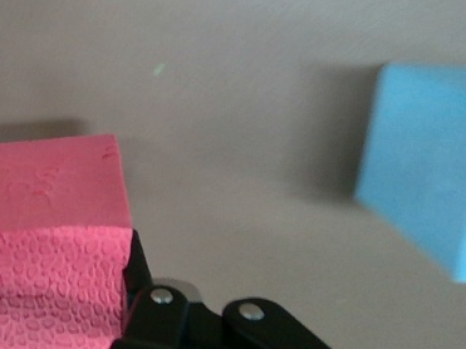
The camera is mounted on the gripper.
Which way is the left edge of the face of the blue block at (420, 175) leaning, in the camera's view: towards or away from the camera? Away from the camera.
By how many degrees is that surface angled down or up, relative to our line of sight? Up by 2°.
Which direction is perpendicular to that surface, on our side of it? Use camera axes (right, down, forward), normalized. (-0.89, -0.04, -0.45)
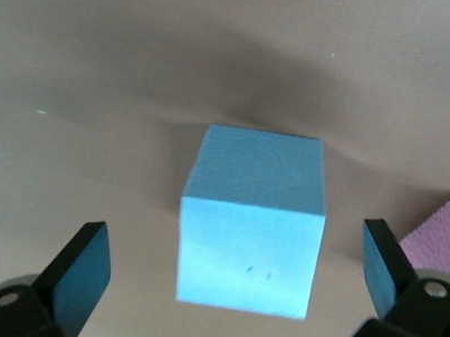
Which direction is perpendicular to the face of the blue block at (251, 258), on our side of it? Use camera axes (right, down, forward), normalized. (-0.17, 0.56, -0.81)
